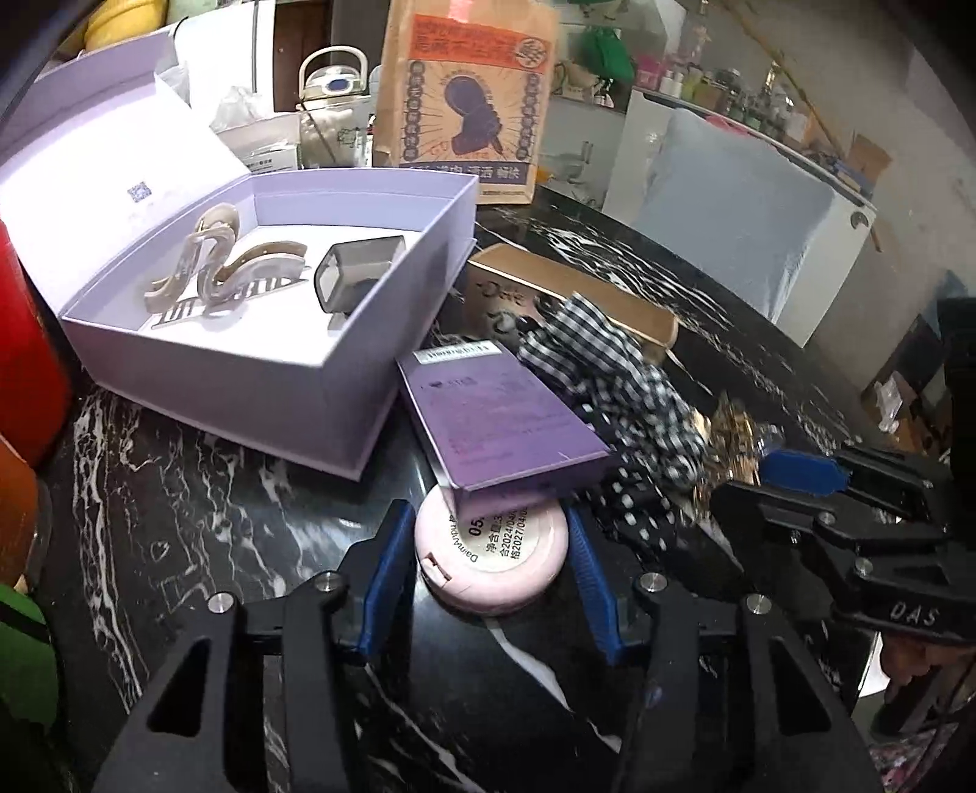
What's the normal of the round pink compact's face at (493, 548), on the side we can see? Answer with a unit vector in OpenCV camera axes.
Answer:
(0.10, -0.60, -0.79)
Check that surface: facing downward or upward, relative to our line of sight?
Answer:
up
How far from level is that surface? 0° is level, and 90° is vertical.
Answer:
4 deg
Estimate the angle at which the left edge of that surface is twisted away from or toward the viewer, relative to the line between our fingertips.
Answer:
5 deg toward
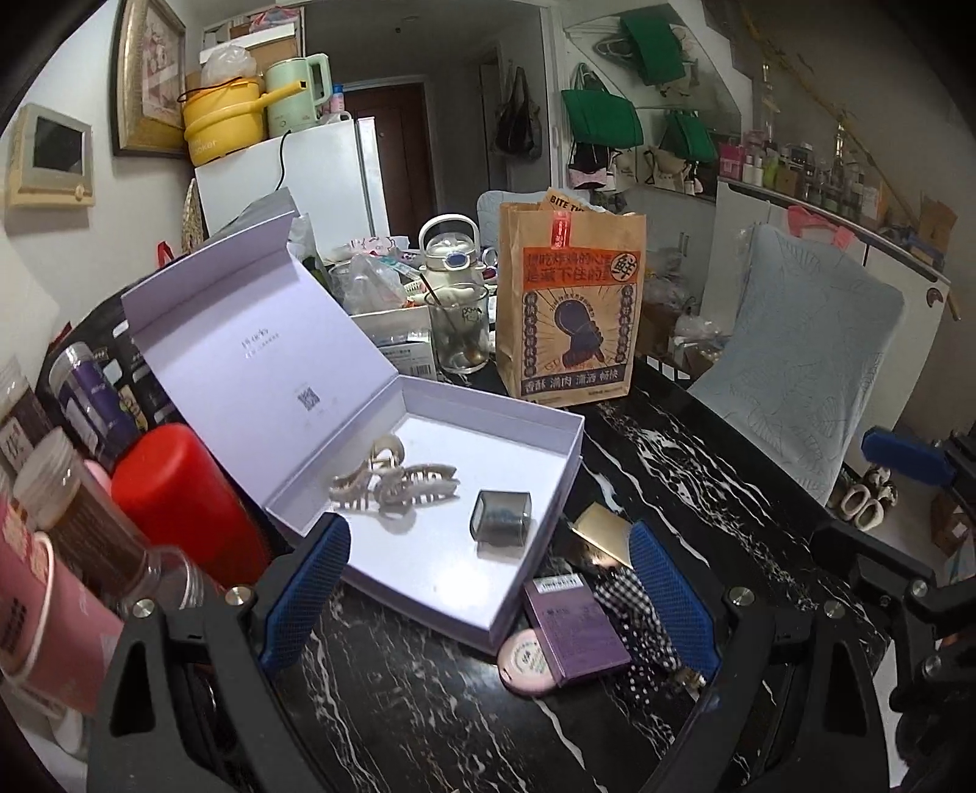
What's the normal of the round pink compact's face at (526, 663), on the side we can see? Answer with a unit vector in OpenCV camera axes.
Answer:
(-0.09, -0.79, -0.61)
